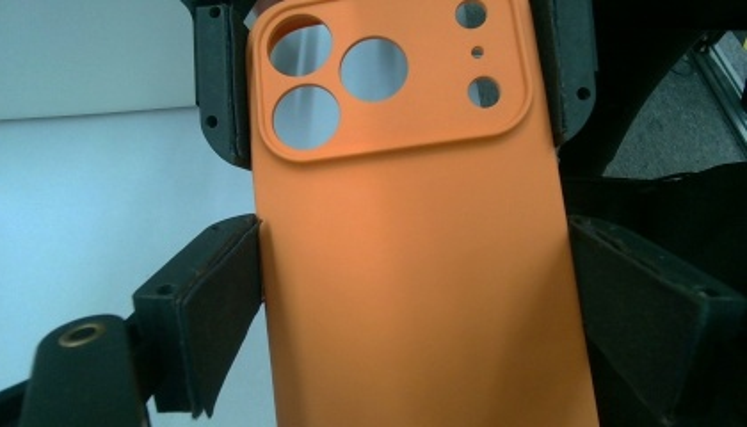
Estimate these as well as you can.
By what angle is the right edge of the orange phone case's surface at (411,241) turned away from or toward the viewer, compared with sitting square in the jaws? 3° toward the viewer.
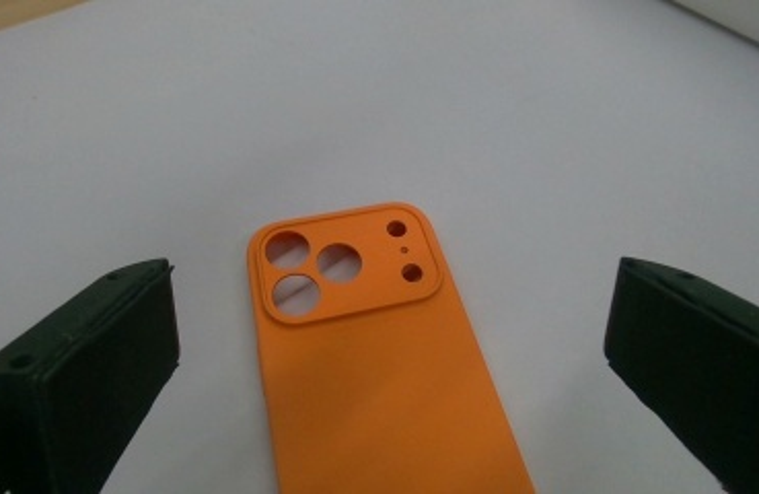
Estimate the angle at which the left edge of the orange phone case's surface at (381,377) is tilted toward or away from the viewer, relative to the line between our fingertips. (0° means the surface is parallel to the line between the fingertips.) 2° toward the viewer.
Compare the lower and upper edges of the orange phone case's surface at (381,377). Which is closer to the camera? The lower edge.
